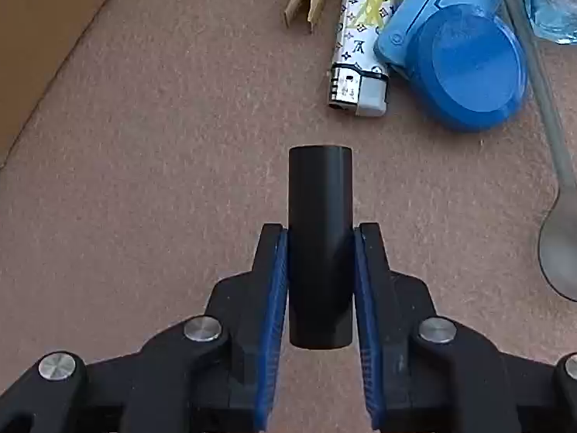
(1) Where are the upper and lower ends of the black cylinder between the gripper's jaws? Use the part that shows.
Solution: (321, 145) and (320, 349)
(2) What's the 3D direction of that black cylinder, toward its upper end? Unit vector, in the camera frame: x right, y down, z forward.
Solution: (0.01, -1.00, 0.02)
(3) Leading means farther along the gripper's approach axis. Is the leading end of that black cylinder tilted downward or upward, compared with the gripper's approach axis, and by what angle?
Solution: 62 degrees upward.
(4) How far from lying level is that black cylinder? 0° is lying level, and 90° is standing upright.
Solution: 8 degrees.
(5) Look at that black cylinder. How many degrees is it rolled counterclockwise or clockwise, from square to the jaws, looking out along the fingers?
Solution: 0 degrees.
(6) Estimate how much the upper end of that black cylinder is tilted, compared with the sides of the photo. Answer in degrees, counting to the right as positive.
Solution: 0
